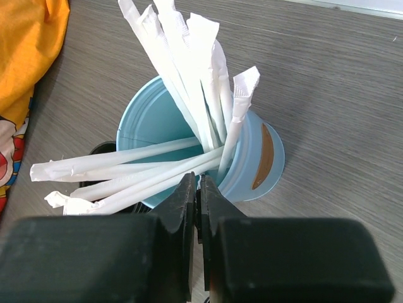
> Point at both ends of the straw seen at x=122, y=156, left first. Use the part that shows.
x=30, y=175 and x=198, y=141
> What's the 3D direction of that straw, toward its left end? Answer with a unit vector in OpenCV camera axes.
x=-0.62, y=0.16, z=-0.76
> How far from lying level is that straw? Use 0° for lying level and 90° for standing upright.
71°
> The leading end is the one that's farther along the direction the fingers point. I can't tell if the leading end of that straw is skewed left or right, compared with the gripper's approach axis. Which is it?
right
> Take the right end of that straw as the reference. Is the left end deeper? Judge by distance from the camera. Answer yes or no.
no
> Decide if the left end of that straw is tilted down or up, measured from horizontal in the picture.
down
